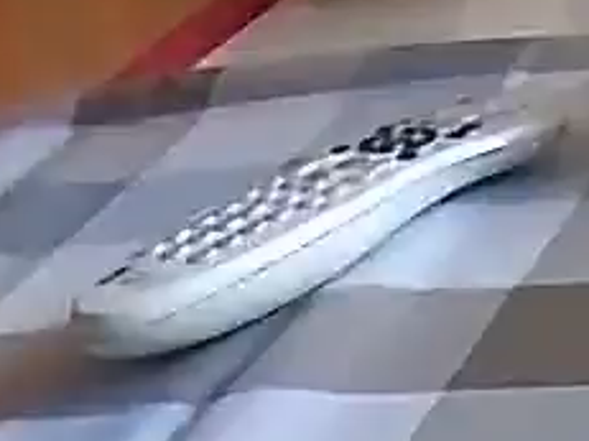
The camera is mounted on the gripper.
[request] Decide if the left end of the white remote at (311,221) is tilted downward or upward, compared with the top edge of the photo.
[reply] Down.
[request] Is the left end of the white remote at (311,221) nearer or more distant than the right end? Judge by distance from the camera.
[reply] Nearer.
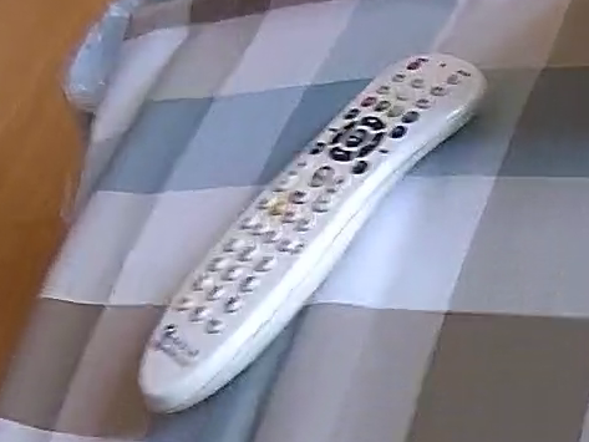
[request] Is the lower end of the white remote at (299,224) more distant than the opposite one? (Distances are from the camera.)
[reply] No.
